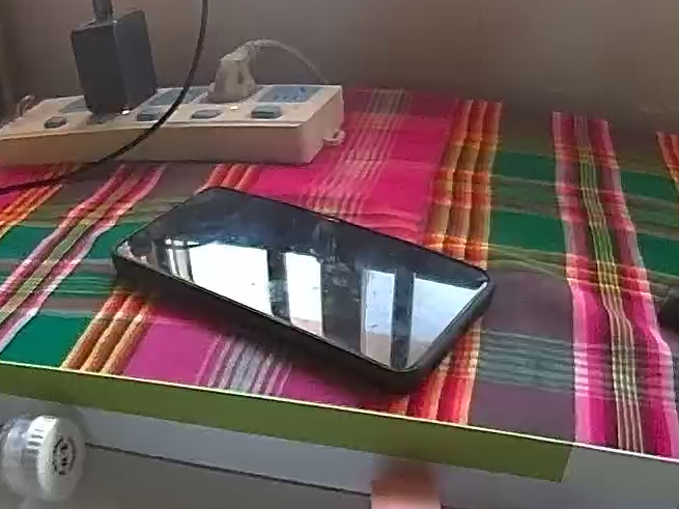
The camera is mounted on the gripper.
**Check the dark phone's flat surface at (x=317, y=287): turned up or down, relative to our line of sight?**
up

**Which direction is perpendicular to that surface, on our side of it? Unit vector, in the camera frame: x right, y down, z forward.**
[-0.04, -0.83, -0.55]

